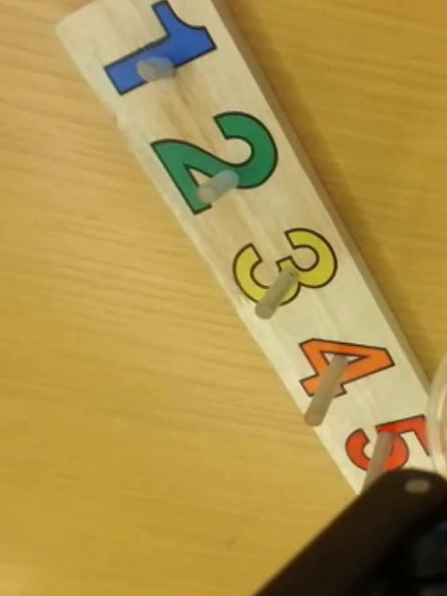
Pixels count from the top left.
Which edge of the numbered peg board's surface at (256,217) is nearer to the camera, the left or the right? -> Right.
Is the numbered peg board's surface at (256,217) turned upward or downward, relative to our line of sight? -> Down.
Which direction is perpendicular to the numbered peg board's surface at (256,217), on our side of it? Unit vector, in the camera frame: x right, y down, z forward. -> x=-0.34, y=0.41, z=-0.85
